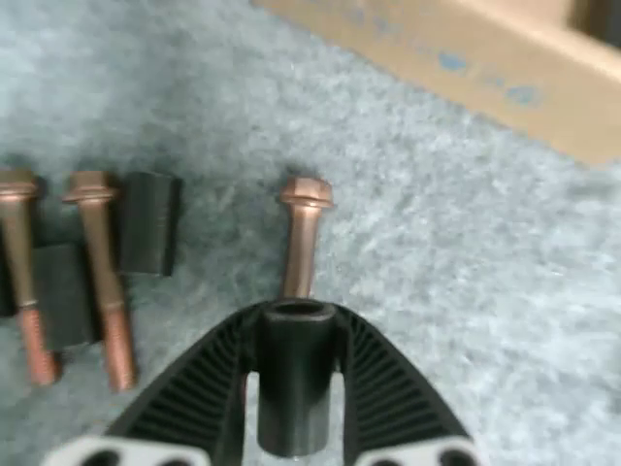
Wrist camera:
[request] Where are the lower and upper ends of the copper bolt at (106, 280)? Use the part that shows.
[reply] (127, 389) and (86, 171)
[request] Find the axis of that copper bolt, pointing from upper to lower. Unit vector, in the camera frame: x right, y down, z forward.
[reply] (0.15, 0.99, 0.07)
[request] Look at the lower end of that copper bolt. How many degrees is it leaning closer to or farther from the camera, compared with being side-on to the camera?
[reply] Farther from the camera by 6°.
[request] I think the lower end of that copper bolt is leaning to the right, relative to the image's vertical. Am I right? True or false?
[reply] True.
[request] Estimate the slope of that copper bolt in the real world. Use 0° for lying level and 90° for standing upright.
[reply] 6°.
